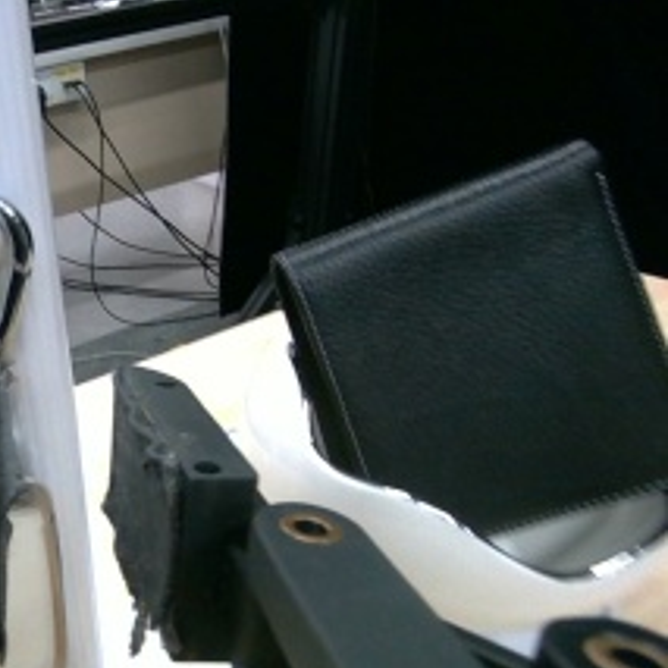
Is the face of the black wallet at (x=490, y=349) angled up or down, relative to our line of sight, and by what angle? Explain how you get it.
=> Normal (right, down, forward): x=0.28, y=0.06, z=-0.96
Result: down by 5°
